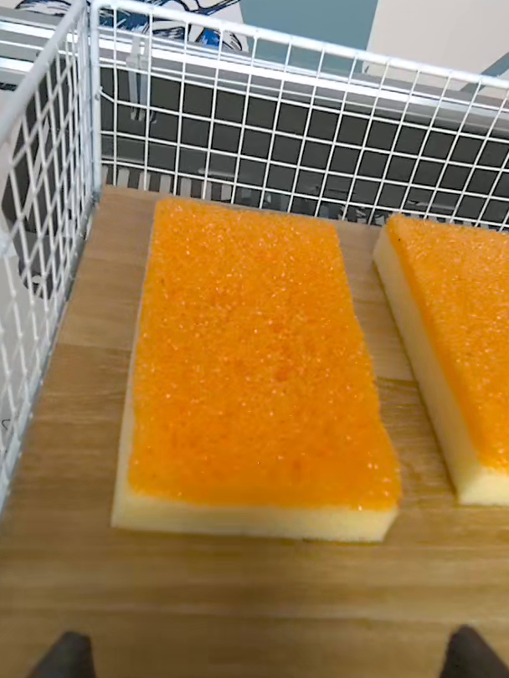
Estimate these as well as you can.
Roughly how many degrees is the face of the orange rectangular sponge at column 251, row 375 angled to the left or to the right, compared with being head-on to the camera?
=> to the right by 13 deg
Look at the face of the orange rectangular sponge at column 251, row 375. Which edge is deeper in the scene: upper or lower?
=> the upper edge
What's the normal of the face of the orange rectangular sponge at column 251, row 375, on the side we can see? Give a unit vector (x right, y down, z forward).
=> x=0.16, y=-0.73, z=-0.66
